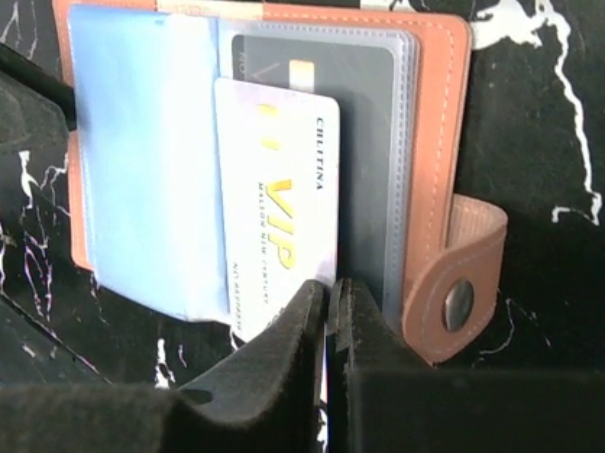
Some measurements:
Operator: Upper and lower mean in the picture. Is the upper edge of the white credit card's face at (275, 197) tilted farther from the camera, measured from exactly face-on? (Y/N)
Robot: N
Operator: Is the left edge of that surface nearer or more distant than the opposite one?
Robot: More distant
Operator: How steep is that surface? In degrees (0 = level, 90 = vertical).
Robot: 3°
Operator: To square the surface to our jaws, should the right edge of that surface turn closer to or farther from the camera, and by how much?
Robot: Turn it 37° farther from the camera
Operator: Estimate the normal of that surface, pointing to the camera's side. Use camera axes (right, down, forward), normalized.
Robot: [-0.66, 0.25, -0.71]
